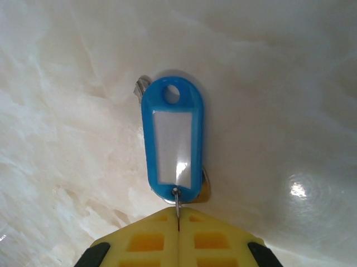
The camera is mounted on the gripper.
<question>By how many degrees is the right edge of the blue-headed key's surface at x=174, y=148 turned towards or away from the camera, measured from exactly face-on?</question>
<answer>towards the camera by 22°</answer>
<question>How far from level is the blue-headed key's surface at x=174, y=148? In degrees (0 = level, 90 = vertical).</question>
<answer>6°</answer>
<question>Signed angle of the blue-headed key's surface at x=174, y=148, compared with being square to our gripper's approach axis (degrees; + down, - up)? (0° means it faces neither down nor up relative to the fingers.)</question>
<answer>0</answer>
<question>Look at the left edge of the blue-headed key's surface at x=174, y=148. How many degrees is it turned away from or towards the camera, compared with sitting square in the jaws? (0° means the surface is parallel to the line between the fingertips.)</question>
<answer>away from the camera by 19°</answer>
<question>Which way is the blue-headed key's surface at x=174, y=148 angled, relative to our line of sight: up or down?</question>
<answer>down</answer>
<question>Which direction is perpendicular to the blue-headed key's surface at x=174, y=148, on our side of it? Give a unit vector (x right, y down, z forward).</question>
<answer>(-0.32, 0.41, -0.86)</answer>
